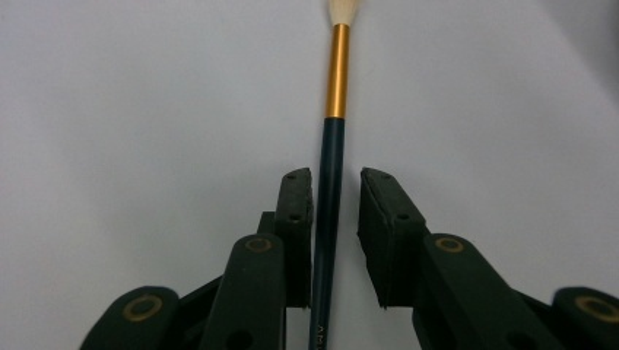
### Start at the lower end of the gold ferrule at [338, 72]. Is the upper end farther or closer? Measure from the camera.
Farther

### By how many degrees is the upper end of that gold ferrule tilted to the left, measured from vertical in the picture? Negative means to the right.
-4

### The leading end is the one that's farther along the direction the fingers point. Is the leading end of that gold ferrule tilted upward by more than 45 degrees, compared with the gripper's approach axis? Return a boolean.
True

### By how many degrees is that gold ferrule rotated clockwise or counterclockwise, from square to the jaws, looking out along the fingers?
4 degrees CW

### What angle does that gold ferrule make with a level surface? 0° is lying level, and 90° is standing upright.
2 degrees

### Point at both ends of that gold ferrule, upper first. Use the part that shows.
[341, 24] and [335, 117]

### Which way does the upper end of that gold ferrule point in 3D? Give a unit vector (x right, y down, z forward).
x=0.07, y=-0.99, z=0.11

